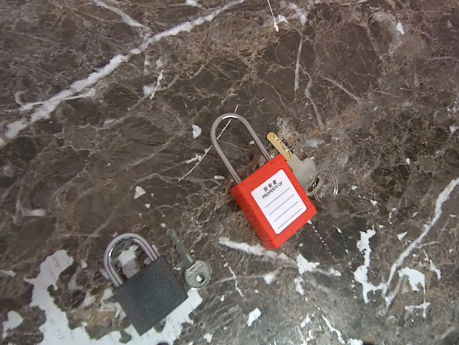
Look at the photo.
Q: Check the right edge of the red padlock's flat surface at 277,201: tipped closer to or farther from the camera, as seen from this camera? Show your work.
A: Normal (right, down, forward): x=0.25, y=-0.19, z=-0.95
Result: farther
